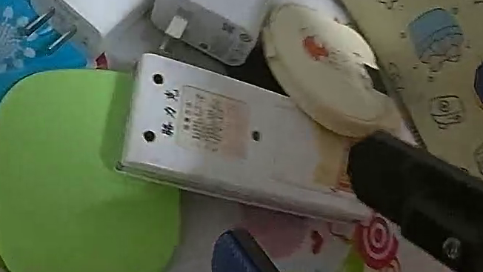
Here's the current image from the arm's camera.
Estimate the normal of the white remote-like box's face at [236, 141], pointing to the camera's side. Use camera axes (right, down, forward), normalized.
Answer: [0.50, -0.26, -0.82]
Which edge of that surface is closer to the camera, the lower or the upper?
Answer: the lower edge
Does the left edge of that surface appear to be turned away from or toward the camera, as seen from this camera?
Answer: toward the camera
